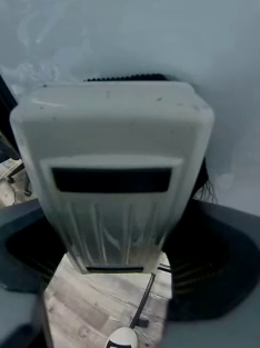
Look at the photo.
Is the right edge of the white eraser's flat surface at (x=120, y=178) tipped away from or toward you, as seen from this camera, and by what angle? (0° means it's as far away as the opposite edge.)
2 degrees away
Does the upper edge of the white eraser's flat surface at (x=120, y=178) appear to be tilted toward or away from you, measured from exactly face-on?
Toward
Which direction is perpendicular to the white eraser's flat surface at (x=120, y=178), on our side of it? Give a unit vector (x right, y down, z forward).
x=0.07, y=0.66, z=-0.75
